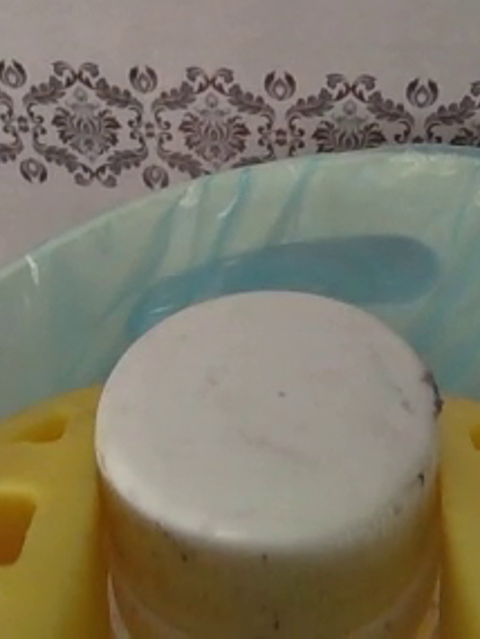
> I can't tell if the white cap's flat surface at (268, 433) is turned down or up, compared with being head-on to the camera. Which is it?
up
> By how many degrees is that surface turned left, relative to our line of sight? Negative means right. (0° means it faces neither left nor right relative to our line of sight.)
1
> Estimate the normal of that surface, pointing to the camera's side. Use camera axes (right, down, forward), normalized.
(-0.03, -0.71, -0.70)
